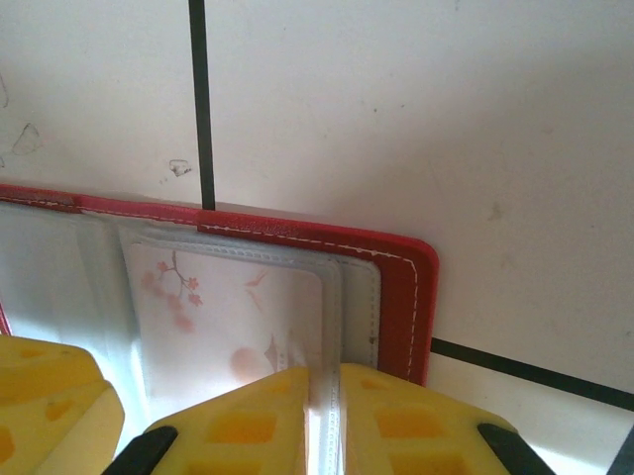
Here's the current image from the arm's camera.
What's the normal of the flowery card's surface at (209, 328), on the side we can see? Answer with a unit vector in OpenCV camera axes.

x=-0.38, y=0.33, z=-0.87

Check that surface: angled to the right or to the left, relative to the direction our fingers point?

left

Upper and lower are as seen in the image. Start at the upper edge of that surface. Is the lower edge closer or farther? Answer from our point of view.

farther

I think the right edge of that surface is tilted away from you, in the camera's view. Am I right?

no

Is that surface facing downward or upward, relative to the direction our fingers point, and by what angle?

up by 6°

